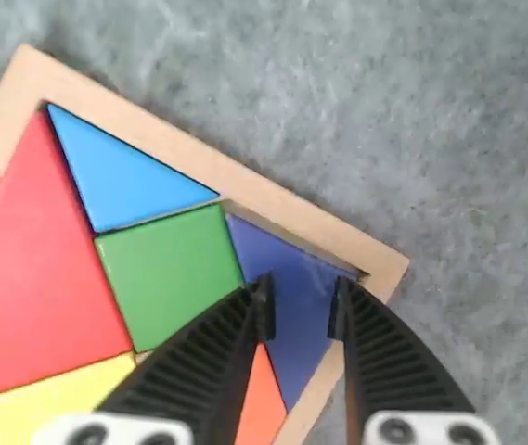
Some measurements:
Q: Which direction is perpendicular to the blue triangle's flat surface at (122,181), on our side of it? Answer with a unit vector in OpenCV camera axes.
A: (0.13, 0.15, -0.98)
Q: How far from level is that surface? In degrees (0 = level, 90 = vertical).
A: 3°
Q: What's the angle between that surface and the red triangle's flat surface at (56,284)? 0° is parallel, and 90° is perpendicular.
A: 3°
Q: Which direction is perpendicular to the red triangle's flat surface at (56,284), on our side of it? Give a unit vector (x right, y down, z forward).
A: (0.10, 0.19, -0.98)
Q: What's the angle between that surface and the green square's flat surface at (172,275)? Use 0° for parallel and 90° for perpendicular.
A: 1°
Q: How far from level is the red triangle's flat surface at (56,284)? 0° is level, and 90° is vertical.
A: 1°
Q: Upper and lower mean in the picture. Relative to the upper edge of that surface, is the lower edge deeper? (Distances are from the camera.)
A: yep
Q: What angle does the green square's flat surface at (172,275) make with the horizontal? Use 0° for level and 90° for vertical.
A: 2°
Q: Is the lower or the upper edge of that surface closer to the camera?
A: upper
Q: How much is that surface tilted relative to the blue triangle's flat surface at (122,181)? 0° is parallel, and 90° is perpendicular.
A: 2°
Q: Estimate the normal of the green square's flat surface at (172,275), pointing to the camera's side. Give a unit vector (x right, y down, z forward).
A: (0.12, 0.18, -0.98)
